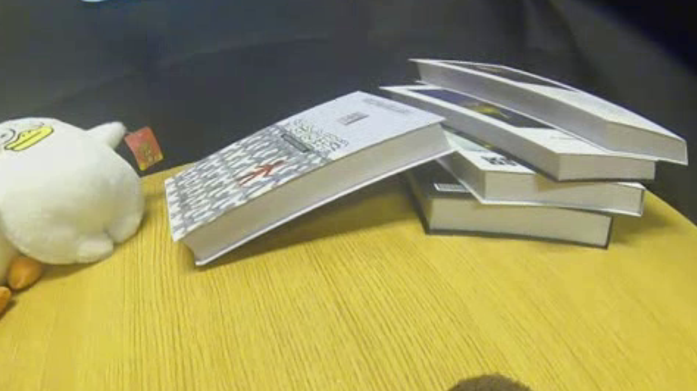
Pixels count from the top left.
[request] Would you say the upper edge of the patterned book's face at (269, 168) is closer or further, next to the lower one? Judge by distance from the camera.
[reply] Further.
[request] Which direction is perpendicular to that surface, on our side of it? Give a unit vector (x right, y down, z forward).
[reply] x=-0.38, y=-0.80, z=-0.46
